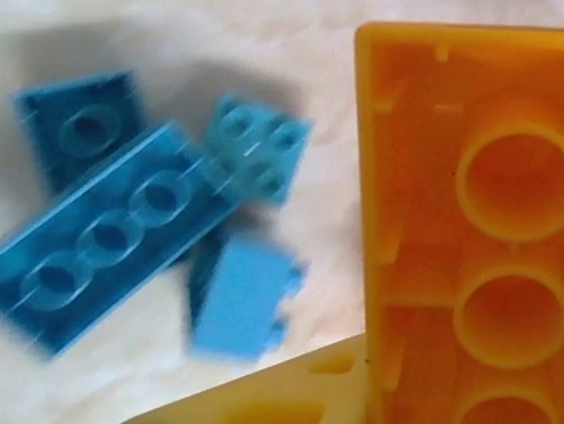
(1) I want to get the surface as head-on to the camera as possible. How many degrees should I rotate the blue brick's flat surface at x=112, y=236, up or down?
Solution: Turn it up by 15°.
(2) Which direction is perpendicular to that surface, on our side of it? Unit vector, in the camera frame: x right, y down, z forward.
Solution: [0.22, 0.22, -0.95]
